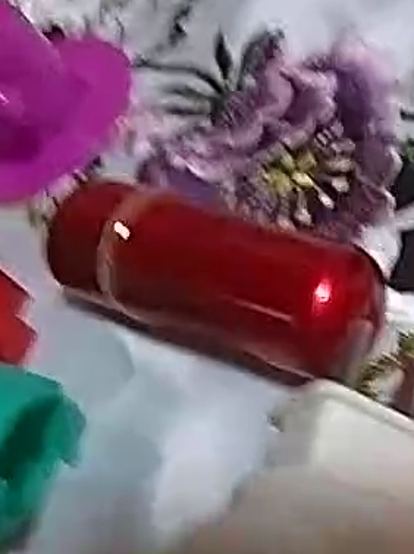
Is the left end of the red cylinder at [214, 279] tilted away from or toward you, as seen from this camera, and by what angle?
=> 28° away
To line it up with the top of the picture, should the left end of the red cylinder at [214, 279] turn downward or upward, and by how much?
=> turn it 18° down
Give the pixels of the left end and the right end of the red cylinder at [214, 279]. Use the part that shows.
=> [49, 229] and [378, 334]
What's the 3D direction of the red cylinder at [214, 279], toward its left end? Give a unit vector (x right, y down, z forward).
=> (-0.85, -0.27, 0.46)
